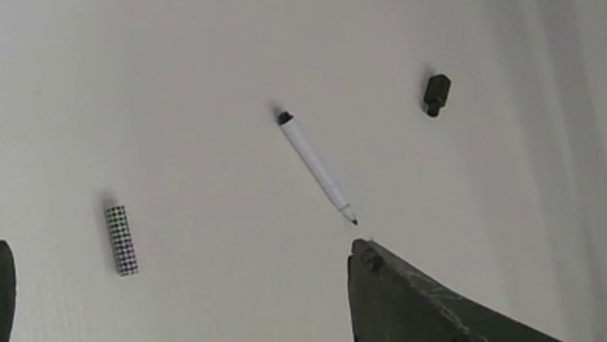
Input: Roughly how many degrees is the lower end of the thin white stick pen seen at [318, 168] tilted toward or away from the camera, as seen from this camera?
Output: away by 20°
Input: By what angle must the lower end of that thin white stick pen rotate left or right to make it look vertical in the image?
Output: turn it left by 34°
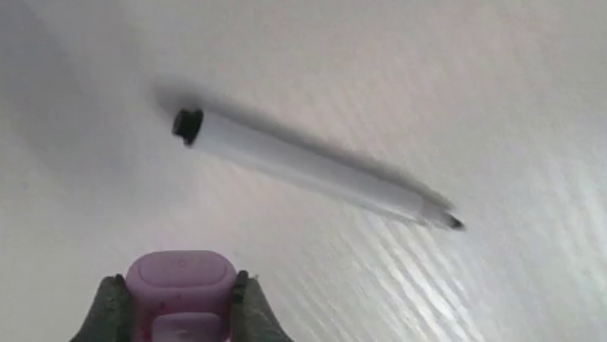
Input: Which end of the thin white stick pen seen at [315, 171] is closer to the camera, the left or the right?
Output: left
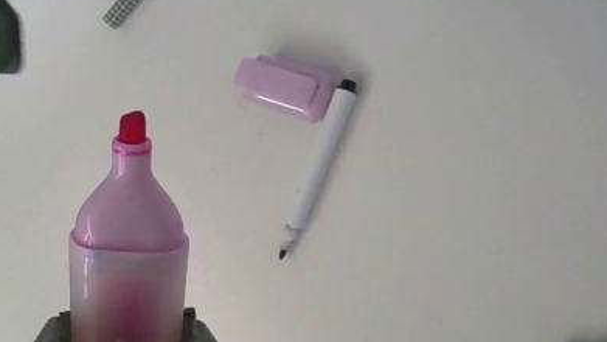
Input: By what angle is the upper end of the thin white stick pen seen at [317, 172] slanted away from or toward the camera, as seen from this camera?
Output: toward by 1°
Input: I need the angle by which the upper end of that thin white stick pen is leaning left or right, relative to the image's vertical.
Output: right by 21°
